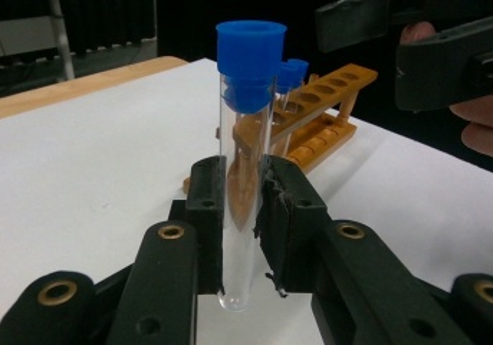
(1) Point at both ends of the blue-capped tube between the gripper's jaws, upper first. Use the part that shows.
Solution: (252, 20) and (234, 310)
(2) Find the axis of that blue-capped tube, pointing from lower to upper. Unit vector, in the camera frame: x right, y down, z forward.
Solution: [0.06, -0.84, -0.54]
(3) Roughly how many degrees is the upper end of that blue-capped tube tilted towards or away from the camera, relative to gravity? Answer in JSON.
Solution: {"direction": "away", "degrees": 5}
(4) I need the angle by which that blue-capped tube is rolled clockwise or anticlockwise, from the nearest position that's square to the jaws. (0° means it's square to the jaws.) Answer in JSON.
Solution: {"direction": "none", "degrees": 0}
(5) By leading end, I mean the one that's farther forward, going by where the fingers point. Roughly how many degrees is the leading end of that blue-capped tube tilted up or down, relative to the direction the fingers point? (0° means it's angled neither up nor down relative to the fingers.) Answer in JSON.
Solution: {"direction": "down", "degrees": 74}
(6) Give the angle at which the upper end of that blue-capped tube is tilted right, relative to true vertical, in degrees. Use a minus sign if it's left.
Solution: -6
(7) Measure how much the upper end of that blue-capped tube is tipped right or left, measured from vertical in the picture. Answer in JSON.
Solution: {"direction": "right", "degrees": 3}
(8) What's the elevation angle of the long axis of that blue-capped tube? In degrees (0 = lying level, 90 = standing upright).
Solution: 82 degrees
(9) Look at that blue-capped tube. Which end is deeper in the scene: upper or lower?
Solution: lower
